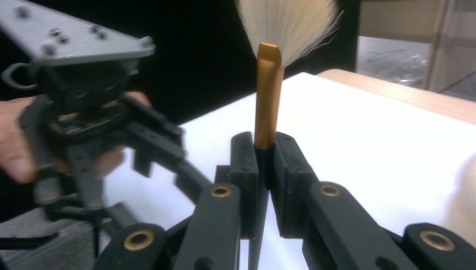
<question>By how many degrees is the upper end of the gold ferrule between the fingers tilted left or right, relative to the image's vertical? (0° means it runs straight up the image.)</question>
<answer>4° right</answer>
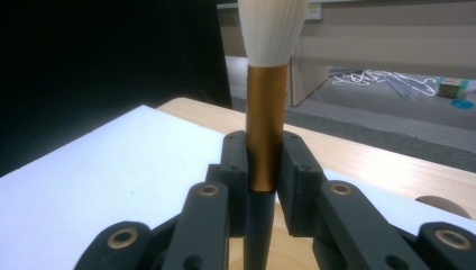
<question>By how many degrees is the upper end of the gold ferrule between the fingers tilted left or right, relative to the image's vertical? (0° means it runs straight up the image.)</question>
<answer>3° right</answer>
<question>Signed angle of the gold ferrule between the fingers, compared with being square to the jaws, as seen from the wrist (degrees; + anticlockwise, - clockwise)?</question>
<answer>-1</answer>
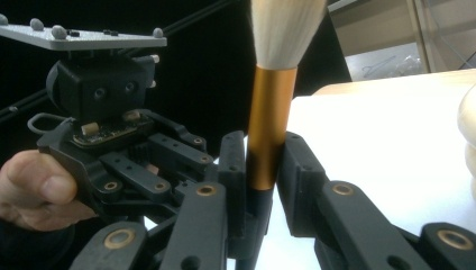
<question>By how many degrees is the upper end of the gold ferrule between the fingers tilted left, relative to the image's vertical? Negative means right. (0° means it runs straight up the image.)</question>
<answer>-9</answer>
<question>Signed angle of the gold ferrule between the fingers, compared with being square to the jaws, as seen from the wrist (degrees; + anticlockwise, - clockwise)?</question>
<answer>-6</answer>
